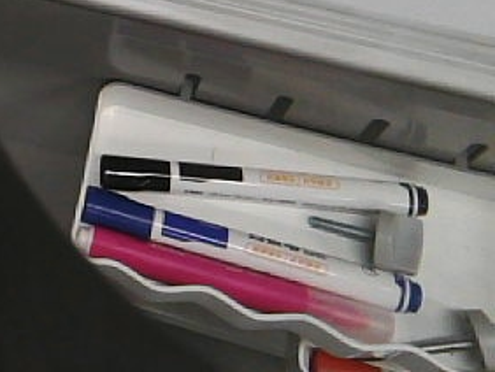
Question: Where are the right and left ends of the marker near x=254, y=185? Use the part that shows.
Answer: x=427, y=201 and x=100, y=170

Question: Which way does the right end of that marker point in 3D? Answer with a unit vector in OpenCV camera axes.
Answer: [0.97, 0.04, 0.25]

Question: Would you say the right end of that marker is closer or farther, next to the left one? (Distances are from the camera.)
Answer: Farther

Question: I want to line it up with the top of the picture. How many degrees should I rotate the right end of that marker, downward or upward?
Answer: Turn it up by 5 deg

